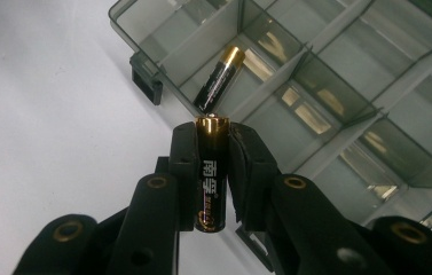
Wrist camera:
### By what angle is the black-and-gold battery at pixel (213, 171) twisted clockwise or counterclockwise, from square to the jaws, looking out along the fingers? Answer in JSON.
{"direction": "none", "degrees": 0}

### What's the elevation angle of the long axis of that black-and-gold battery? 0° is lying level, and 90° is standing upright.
19 degrees.

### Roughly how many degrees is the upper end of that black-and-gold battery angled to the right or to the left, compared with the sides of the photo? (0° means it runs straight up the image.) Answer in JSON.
{"direction": "right", "degrees": 2}

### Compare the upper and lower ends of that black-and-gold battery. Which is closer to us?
The upper end.

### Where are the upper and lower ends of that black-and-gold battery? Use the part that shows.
(214, 114) and (211, 232)

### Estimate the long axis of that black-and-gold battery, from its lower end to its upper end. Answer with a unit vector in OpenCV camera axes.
(0.03, -0.98, -0.18)

